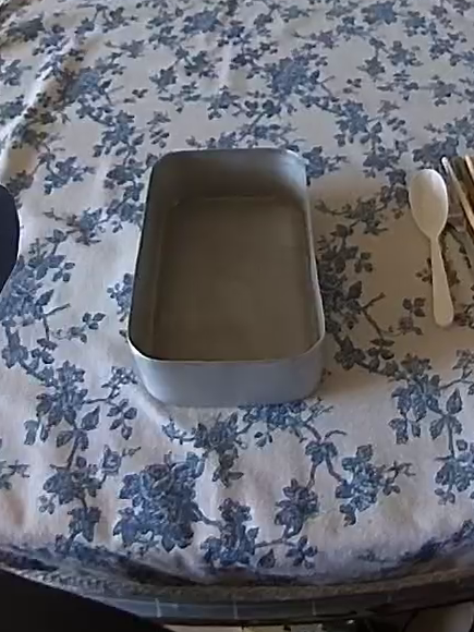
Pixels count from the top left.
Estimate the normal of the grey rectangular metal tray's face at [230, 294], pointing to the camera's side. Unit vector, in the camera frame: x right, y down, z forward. (-0.07, -0.59, -0.80)
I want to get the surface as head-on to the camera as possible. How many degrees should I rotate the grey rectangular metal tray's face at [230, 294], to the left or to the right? turn it 6 deg right
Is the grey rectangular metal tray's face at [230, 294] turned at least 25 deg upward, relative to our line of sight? yes
